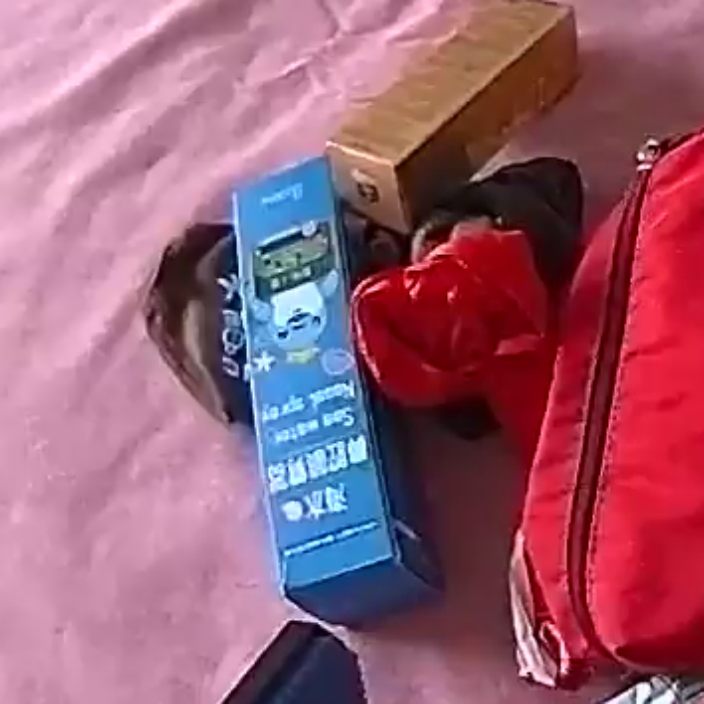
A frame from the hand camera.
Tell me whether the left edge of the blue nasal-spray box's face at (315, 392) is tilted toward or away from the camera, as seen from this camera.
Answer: Away from the camera.
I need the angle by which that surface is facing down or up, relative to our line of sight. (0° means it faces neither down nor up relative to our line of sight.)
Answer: 26 deg up.
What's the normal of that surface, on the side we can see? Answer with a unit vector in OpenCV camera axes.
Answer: x=-0.43, y=-0.42, z=-0.80
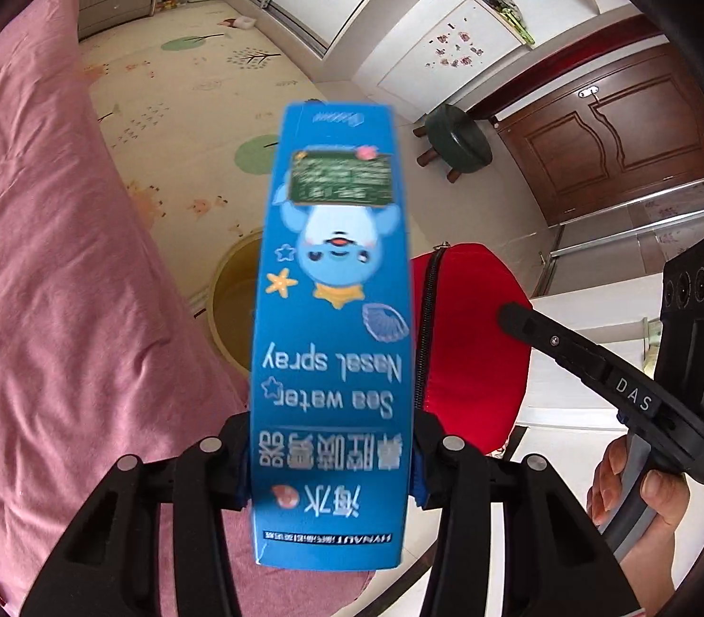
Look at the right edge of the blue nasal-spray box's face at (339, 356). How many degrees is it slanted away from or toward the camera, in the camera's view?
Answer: 1 deg away from the camera.
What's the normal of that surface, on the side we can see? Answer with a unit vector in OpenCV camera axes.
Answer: x=0.06, y=-0.19, z=-0.98
